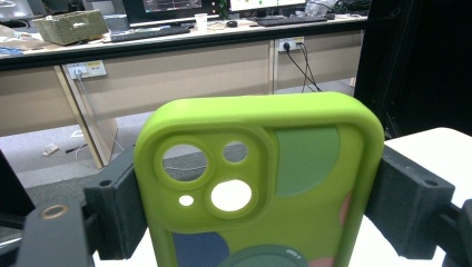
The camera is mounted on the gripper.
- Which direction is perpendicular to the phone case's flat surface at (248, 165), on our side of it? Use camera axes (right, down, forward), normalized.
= [0.09, 0.36, -0.93]
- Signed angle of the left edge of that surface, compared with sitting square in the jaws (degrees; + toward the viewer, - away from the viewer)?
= 5
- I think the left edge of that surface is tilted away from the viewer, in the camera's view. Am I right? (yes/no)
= no
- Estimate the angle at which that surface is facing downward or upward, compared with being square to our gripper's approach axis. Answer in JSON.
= {"direction": "down", "degrees": 4}
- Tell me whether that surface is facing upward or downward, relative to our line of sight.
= down
